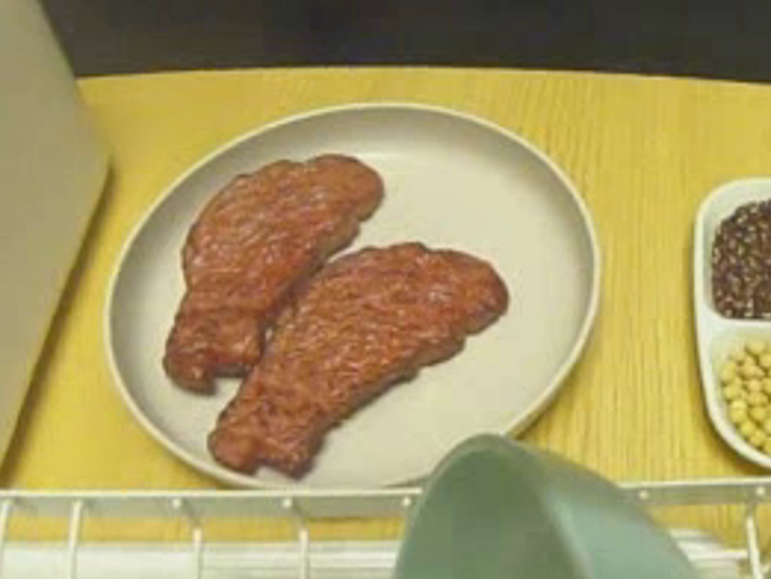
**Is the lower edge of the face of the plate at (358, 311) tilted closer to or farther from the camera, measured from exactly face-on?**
closer to the camera

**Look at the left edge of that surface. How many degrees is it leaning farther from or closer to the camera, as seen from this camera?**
8 degrees farther from the camera

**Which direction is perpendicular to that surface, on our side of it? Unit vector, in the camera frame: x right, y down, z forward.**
[-0.09, -0.64, -0.77]

